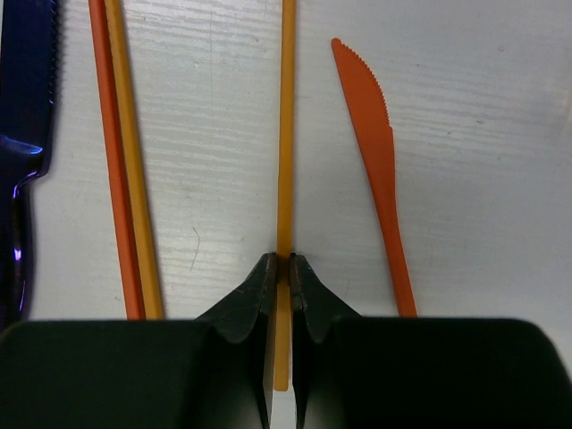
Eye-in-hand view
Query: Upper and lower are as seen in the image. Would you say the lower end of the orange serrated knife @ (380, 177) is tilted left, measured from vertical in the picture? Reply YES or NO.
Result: NO
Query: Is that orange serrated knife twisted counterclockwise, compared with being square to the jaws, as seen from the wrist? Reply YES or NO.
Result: YES
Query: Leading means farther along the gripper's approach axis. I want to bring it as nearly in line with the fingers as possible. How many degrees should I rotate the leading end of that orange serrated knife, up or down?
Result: turn it 57 deg down
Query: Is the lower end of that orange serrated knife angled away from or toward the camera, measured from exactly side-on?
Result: away from the camera
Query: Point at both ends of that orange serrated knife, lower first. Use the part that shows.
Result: (409, 316) and (349, 33)
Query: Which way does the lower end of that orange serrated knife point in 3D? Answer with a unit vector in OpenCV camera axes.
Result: [0.27, 0.93, 0.26]
